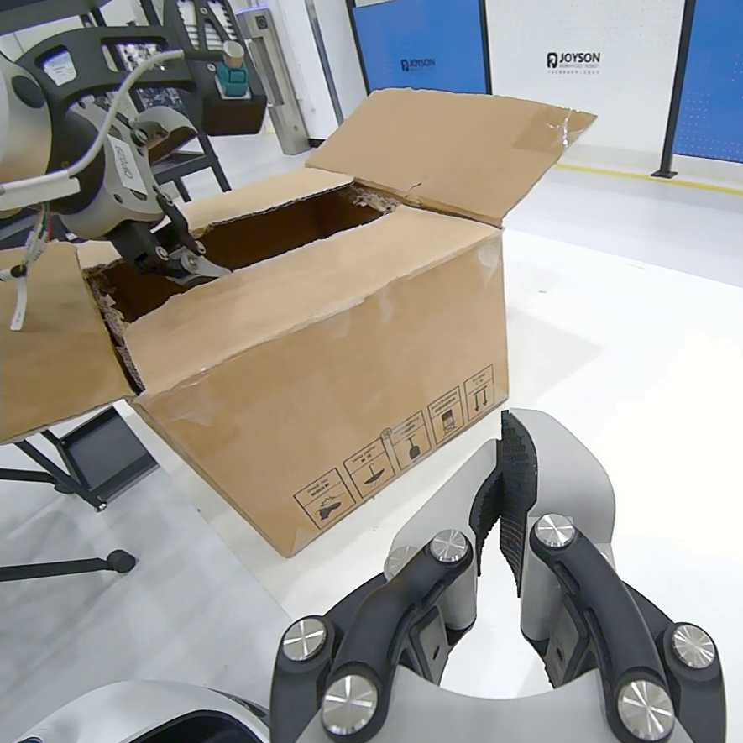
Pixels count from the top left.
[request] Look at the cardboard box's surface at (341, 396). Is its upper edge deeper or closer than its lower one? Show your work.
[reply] Normal (right, down, forward): (0.49, 0.43, -0.76)
Result: closer
